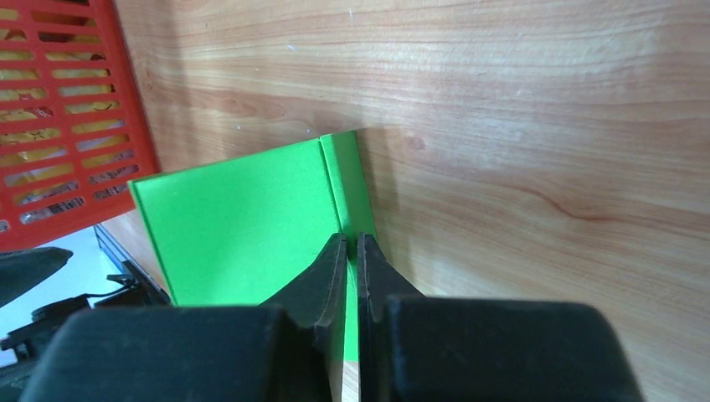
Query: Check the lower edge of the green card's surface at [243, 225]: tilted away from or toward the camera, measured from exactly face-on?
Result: Away.
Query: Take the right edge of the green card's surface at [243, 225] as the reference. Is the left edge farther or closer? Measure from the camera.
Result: Farther.
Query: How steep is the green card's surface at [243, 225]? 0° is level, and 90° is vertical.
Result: 20 deg.
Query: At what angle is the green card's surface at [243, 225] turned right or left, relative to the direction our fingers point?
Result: Left by 27 deg.
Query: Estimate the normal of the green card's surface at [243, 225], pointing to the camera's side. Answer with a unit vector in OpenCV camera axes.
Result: x=-0.39, y=0.28, z=-0.88
